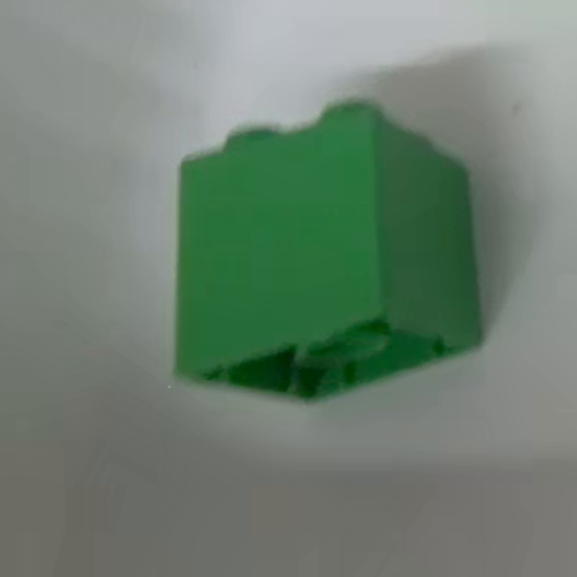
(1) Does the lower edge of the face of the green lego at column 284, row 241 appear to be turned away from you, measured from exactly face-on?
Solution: no
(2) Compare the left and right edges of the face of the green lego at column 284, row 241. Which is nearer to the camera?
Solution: right
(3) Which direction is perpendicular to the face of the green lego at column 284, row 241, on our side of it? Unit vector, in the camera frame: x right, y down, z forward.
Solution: x=-0.55, y=-0.24, z=-0.80
